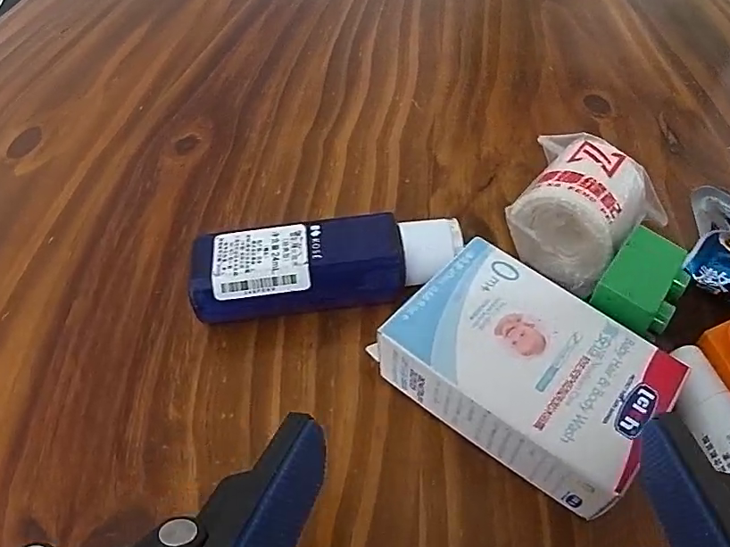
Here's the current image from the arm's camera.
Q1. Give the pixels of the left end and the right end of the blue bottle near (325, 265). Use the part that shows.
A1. (187, 284) and (463, 247)

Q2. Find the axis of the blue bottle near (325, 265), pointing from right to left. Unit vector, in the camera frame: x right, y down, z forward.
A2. (-0.99, 0.13, -0.06)

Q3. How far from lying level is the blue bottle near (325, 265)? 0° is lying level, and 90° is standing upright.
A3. 1°.

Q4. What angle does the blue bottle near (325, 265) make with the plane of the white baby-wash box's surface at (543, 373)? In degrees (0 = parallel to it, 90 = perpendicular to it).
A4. 2°.

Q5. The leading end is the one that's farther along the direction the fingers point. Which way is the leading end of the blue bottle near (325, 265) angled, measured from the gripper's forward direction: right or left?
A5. Right.

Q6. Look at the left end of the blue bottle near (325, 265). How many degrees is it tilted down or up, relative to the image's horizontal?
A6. Down by 8°.

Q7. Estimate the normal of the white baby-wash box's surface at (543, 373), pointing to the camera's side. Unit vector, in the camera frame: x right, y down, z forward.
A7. (-0.06, -0.62, -0.79)

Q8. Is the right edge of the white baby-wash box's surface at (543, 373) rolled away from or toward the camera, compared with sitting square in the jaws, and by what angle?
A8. Away from the camera by 5°.

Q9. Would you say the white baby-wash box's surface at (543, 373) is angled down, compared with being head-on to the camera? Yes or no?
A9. No.

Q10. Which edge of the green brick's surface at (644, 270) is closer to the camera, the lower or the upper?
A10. The lower edge.

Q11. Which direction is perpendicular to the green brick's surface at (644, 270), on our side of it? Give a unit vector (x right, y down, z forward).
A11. (-0.08, -0.61, -0.79)

